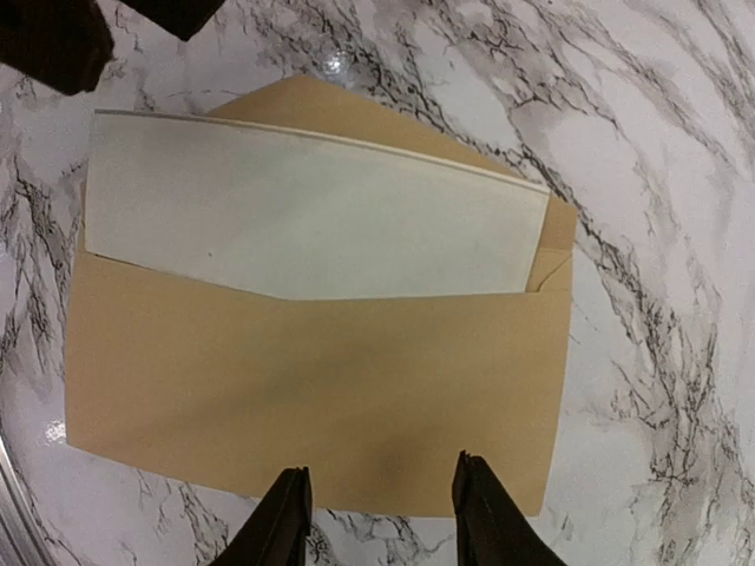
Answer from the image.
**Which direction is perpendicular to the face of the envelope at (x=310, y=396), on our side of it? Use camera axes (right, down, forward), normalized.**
[-0.02, -0.09, -1.00]

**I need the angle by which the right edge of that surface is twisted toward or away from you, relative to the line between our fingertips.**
2° toward me

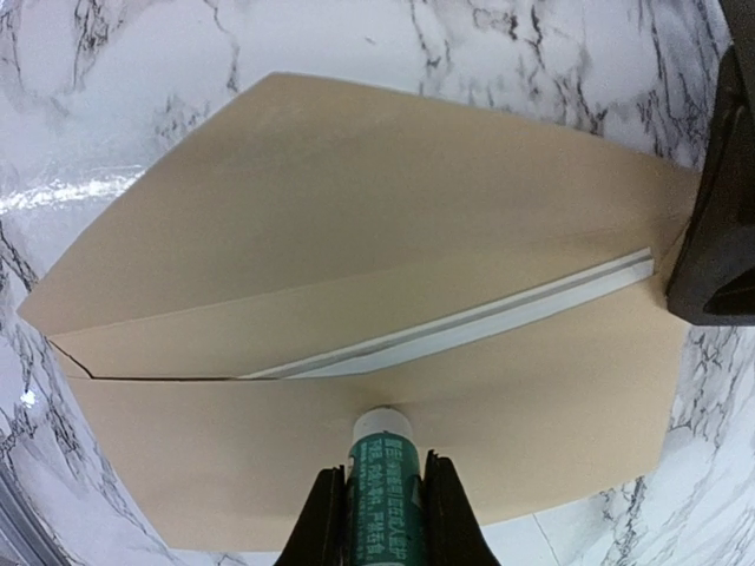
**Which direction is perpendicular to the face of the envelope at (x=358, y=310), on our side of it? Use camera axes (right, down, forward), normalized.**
[0.02, 0.31, -0.95]

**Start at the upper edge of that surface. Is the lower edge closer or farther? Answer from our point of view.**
Farther

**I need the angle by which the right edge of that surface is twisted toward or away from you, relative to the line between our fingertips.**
0°

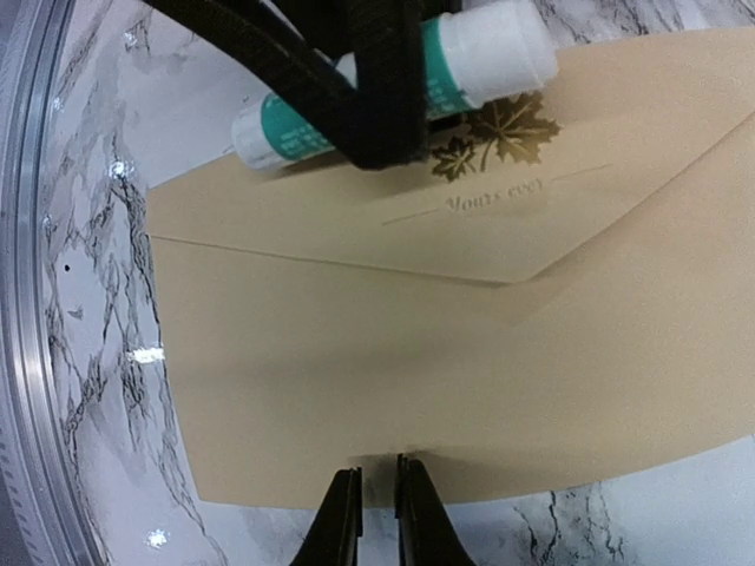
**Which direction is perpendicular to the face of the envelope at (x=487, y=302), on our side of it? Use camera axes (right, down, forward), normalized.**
[-0.29, -0.04, -0.96]

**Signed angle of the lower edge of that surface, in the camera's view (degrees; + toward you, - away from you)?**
0

